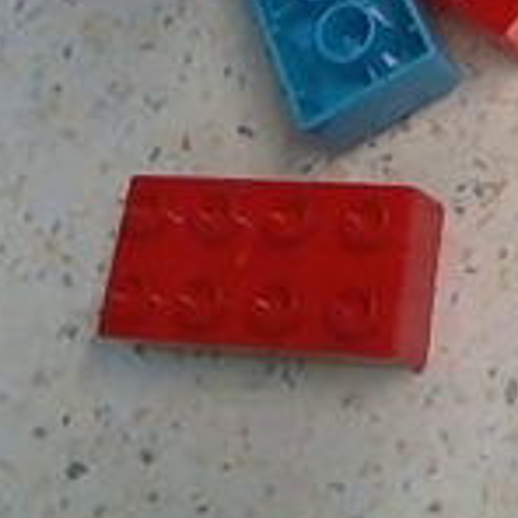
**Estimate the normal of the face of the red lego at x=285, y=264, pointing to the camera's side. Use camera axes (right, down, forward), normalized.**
x=-0.43, y=-0.21, z=-0.88

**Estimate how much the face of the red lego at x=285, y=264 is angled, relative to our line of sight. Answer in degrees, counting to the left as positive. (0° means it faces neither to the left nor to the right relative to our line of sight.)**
25

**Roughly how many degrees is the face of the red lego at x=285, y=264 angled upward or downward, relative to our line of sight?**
13 degrees upward

